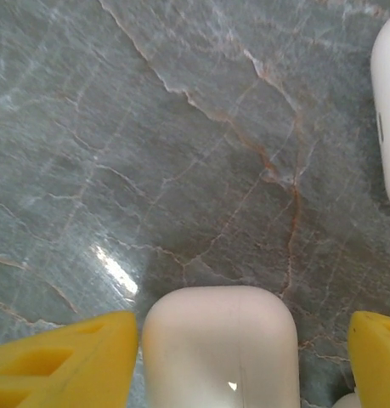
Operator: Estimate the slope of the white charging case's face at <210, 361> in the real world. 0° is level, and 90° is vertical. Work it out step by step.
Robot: Normal (right, down, forward): (-0.16, 0.07, -0.98)
Up: (-0.24, 0.09, -0.97)
Result: 5 degrees
